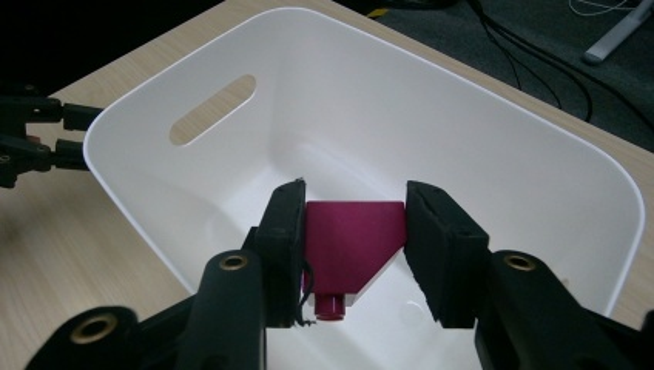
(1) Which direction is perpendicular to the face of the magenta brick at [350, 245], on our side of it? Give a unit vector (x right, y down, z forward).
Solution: x=0.02, y=-0.47, z=-0.88
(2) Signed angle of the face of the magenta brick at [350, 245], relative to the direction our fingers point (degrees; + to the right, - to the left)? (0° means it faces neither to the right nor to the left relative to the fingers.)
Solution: 1
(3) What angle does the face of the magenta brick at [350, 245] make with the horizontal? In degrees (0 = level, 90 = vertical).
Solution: 5 degrees.
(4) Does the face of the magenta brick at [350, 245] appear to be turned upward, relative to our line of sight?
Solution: Yes.
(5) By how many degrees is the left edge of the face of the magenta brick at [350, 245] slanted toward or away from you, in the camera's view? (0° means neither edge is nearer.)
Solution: 5 degrees toward.
